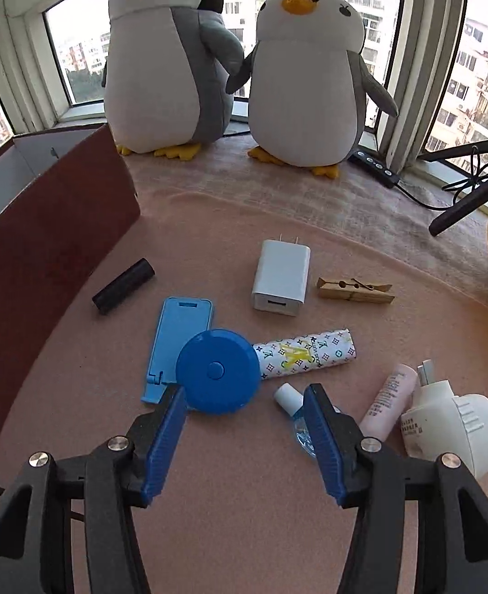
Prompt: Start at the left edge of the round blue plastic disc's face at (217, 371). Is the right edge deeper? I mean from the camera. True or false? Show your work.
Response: Normal (right, down, forward): [-0.09, -0.33, -0.94]
Result: False

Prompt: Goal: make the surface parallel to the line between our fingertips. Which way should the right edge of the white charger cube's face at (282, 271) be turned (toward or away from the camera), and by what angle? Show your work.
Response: Normal (right, down, forward): [0.00, -0.48, -0.88]
Line between the fingertips: [1.00, 0.00, 0.00]
Result: 0°

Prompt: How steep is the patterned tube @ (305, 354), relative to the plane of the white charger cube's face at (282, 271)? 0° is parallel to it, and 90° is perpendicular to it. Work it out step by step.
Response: Ends: right (354, 343); left (256, 363)
Axis, left to right (right, down, forward): [0.98, -0.17, 0.06]
Other normal: [0.00, -0.48, -0.88]
Result: 2°

